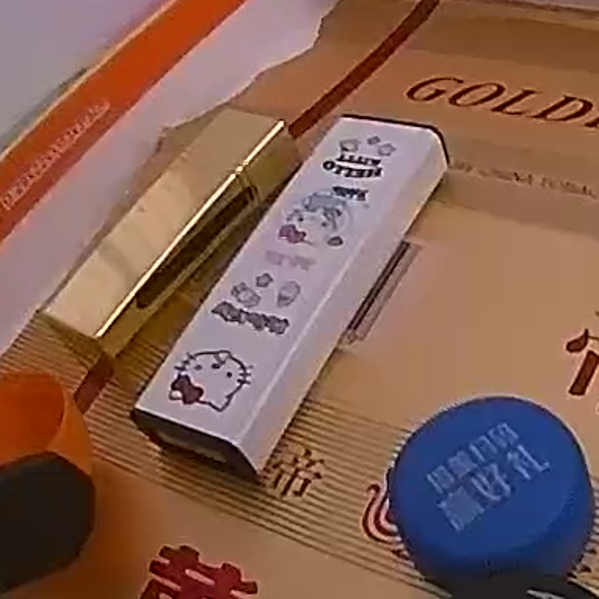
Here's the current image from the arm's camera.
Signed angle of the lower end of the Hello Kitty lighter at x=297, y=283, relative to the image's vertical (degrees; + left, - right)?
35
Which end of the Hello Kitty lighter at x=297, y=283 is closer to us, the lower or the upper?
Lower.
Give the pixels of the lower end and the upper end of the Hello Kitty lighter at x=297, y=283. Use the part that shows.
x=185, y=454 and x=417, y=117
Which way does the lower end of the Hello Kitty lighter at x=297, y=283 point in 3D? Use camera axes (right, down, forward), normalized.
(-0.51, 0.74, -0.44)
